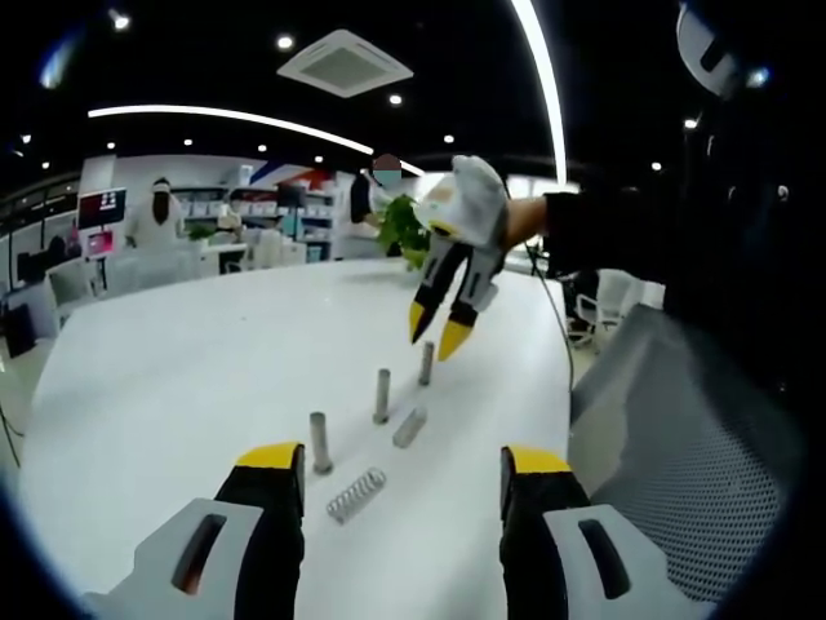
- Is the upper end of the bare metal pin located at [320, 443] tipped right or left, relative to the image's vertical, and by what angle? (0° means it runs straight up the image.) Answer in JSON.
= {"direction": "left", "degrees": 8}
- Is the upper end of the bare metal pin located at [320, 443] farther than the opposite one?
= No.
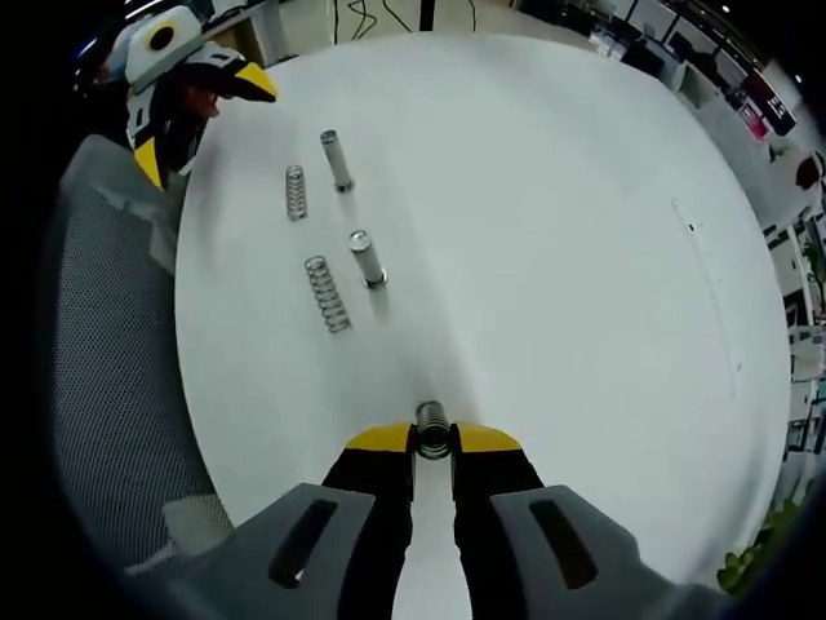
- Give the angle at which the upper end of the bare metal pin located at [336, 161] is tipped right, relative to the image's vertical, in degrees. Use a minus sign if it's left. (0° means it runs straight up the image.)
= -18
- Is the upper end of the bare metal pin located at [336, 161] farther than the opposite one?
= No.
